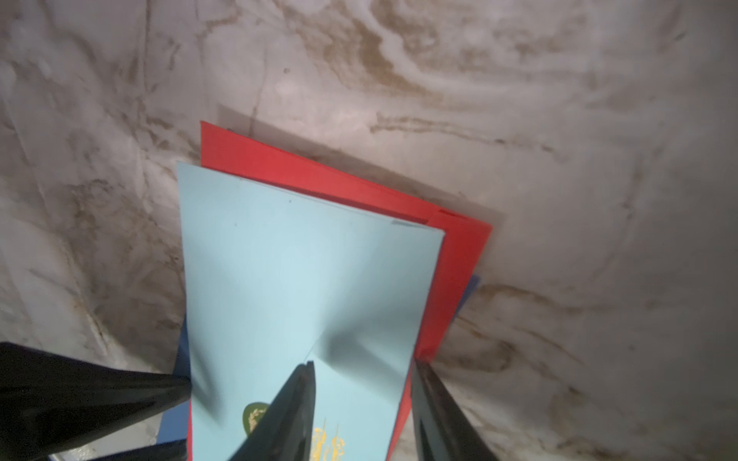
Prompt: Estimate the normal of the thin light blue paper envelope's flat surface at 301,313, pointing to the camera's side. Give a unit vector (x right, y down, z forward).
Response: x=-0.30, y=0.21, z=-0.93

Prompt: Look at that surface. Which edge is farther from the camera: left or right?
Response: the left edge

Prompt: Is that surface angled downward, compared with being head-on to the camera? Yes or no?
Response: yes

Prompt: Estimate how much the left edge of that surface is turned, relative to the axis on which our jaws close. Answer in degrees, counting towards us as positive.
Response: -18

